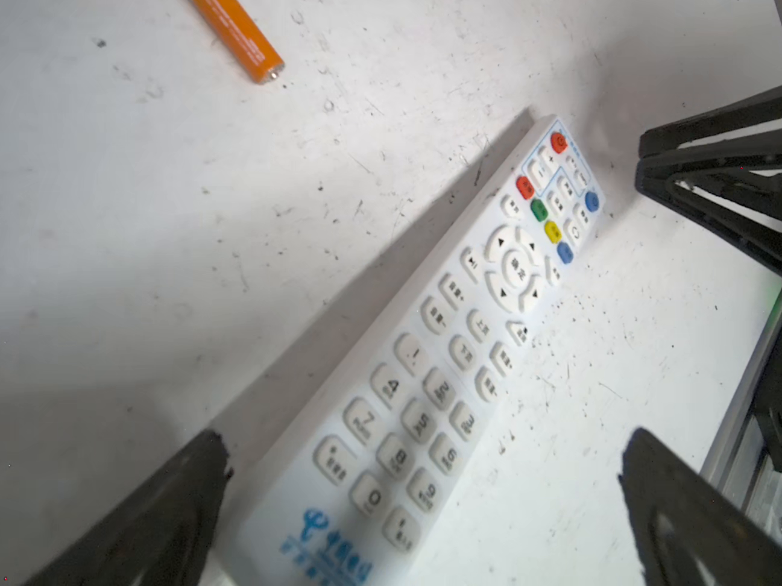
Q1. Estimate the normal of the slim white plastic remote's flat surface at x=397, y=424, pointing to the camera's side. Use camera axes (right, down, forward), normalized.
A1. (0.47, -0.01, -0.88)

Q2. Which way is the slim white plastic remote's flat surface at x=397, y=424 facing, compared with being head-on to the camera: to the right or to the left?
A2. Right.

